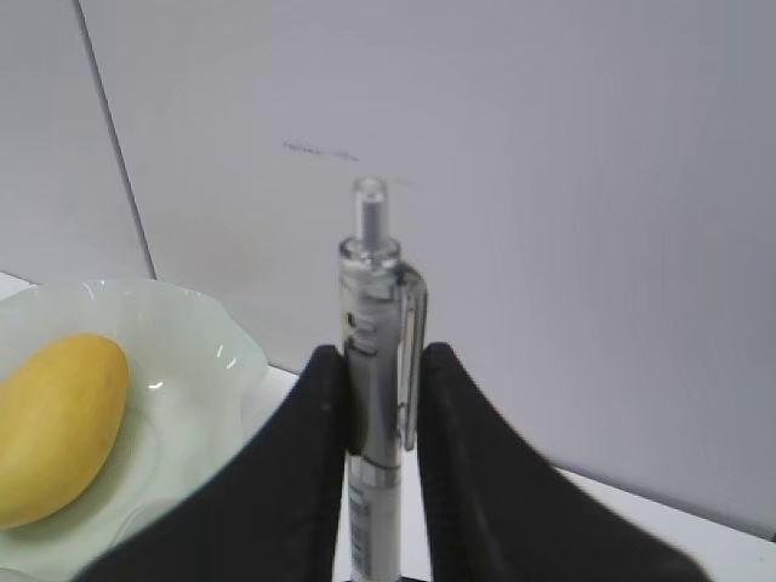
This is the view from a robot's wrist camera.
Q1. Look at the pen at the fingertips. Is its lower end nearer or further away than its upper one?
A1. further away

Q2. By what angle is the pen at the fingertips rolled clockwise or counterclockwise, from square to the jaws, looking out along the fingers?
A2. 1° counterclockwise

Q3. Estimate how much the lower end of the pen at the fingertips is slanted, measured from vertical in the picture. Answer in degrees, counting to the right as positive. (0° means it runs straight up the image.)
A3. 1

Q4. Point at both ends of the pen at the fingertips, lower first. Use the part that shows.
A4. x=381, y=581 and x=372, y=177

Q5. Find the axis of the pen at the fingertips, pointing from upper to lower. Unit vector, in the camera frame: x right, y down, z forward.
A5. x=0.01, y=0.91, z=0.42

